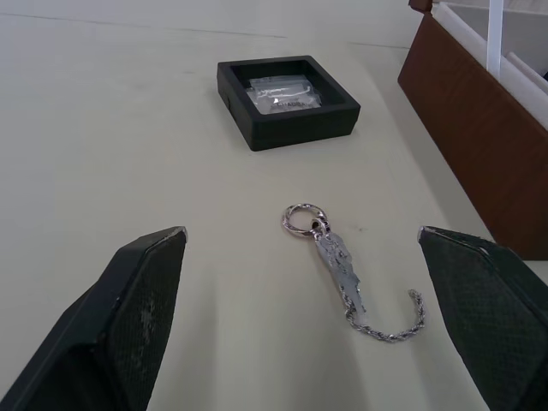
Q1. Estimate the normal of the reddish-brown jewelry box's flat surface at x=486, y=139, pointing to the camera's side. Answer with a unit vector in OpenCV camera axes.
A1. x=-0.99, y=-0.03, z=-0.09

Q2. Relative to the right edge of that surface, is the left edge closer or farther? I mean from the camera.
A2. Farther

